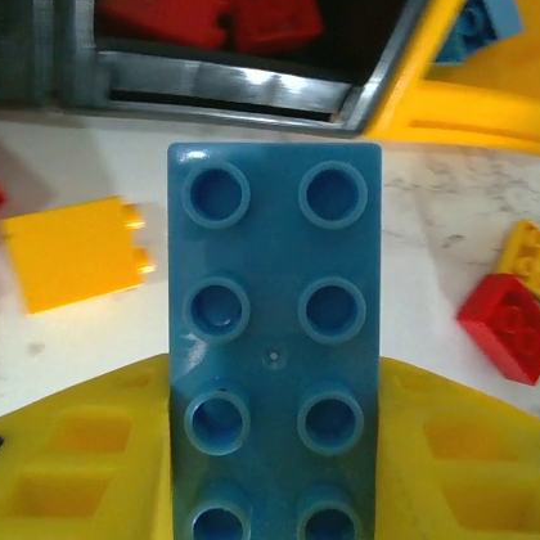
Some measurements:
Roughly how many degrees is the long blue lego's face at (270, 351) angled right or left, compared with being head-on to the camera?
0°
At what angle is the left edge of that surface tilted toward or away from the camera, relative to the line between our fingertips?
Toward by 1°
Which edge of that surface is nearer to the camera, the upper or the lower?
Upper
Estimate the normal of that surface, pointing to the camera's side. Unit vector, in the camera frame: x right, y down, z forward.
(0.00, 0.18, -0.98)
